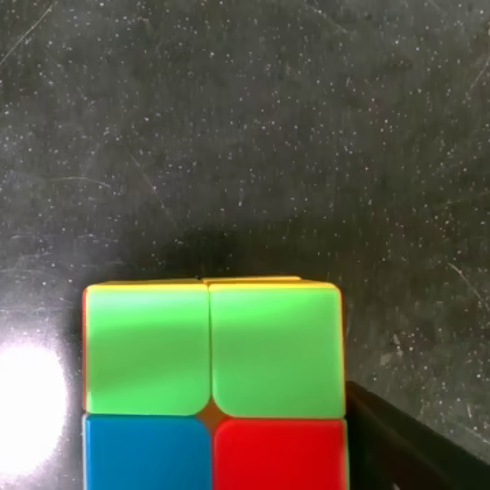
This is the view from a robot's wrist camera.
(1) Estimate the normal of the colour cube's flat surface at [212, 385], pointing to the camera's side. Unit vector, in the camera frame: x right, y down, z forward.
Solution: x=0.11, y=-0.05, z=-0.99
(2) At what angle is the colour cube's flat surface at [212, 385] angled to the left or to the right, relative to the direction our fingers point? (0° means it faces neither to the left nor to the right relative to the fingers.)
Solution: to the left by 7 degrees
